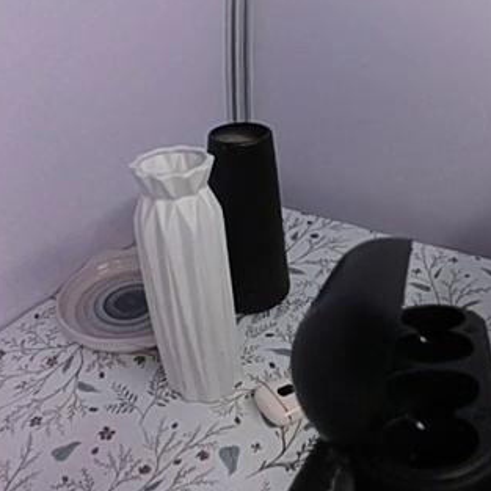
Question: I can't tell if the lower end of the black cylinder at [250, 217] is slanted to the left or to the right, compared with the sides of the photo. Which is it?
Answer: Right.

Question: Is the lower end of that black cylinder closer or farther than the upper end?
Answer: Farther.

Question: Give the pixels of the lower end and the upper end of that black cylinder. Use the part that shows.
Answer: [266, 311] and [239, 122]

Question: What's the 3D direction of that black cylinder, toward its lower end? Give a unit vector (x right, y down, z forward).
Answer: [0.14, 0.87, 0.47]

